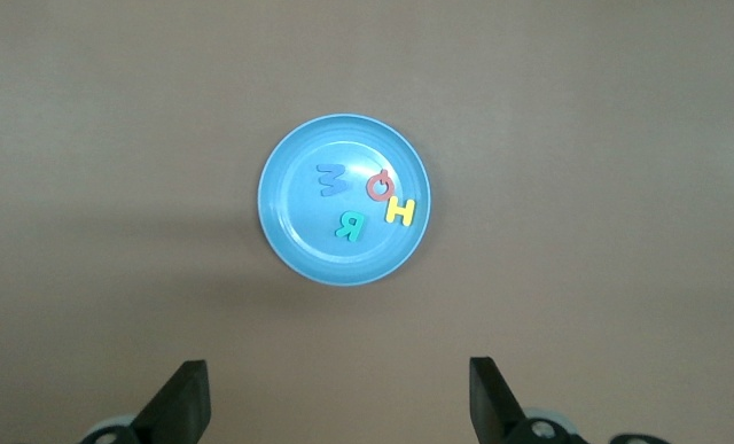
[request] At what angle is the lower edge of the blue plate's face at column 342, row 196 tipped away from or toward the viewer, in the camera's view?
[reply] Away by 2 degrees.
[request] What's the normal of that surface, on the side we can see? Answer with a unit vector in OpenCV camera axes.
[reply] (0.03, 0.09, -1.00)
